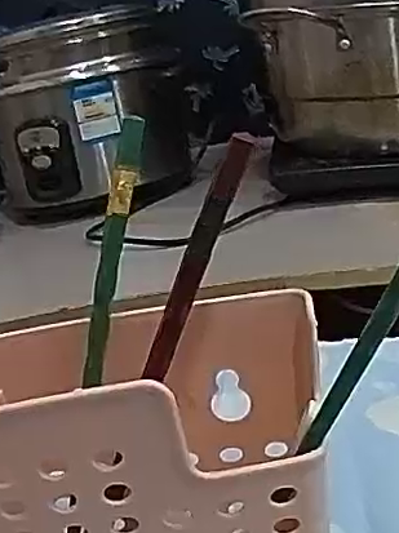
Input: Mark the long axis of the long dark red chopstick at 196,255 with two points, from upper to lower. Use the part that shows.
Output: 244,133 and 152,380
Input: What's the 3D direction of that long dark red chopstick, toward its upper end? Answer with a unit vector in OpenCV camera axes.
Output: [0.32, -0.90, -0.30]
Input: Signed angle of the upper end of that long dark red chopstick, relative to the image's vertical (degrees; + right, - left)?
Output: 21
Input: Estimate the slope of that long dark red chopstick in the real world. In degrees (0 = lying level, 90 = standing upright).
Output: 62°
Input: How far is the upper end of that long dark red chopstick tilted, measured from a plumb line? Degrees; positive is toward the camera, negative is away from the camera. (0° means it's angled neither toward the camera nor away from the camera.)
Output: 1
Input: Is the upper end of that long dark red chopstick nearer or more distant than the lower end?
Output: Nearer
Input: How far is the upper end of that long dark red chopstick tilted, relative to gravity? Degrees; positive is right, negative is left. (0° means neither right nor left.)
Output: 28
